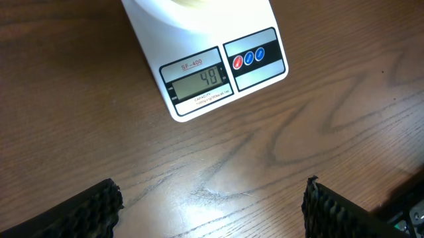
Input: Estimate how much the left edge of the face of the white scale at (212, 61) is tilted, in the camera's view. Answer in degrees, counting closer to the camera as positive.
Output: 17
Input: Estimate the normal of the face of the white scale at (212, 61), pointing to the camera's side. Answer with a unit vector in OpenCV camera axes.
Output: [0.29, 0.13, -0.95]
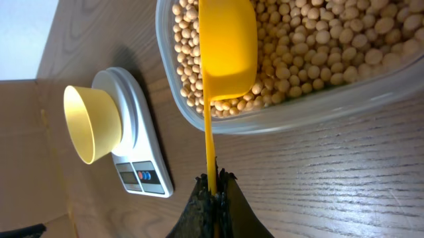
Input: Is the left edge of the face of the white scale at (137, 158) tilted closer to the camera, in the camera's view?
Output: nope
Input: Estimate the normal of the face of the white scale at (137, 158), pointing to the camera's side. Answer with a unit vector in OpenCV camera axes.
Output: [-0.63, 0.31, -0.72]
